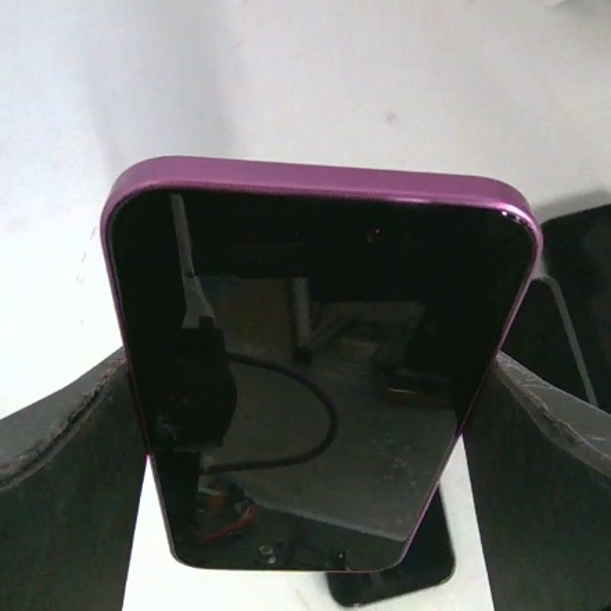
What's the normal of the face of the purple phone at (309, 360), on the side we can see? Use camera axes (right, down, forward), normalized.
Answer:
[0.00, 0.66, -0.75]
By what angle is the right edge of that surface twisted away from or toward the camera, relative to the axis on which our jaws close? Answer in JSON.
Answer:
{"direction": "away", "degrees": 1}
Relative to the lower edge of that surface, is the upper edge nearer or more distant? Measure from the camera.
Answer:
Nearer
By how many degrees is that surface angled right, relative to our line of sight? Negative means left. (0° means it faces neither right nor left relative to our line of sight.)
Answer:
0
